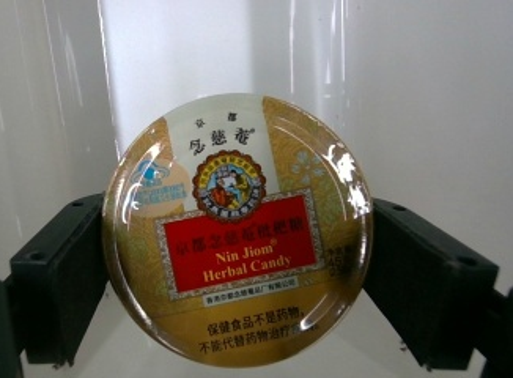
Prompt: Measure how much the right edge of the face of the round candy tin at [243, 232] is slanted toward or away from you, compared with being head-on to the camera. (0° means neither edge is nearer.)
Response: away by 9°

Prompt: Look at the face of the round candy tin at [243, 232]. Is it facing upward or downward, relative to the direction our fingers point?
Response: up

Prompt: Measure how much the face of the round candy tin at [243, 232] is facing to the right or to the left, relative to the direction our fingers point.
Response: right by 1°

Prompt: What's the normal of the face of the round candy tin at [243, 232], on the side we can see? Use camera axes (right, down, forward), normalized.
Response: (0.20, 0.04, -0.98)

